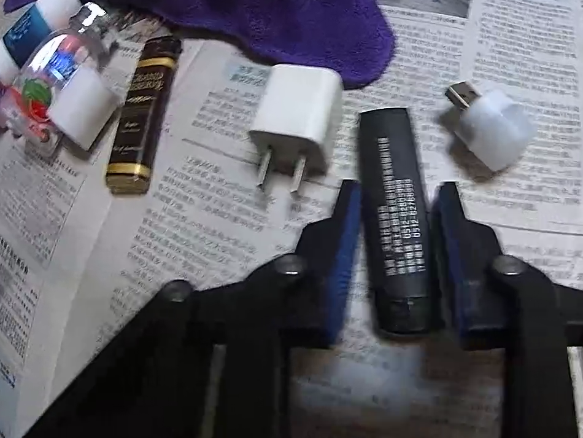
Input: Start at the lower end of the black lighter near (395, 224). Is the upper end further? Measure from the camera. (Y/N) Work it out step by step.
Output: Ends: upper (381, 108); lower (409, 338)
Axis, lower to upper (right, down, forward): x=0.01, y=-0.95, z=0.31
Result: Y
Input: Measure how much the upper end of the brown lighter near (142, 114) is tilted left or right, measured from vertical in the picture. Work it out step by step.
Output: Ends: upper (166, 32); lower (126, 198)
Result: 14° right.
